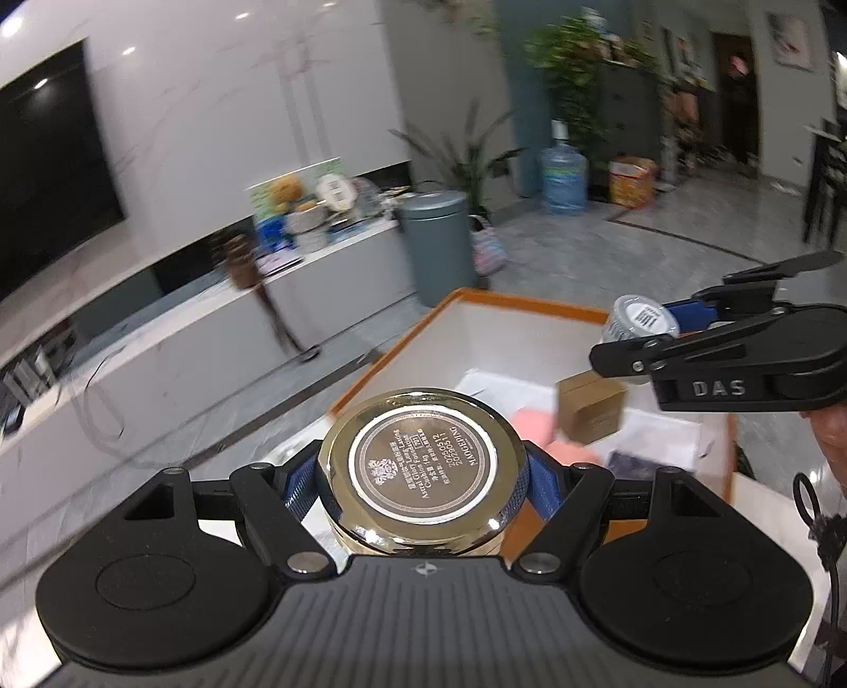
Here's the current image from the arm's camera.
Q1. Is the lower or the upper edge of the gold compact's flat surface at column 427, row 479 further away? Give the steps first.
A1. Normal (right, down, forward): (0.00, -0.74, -0.67)
Result: Upper.

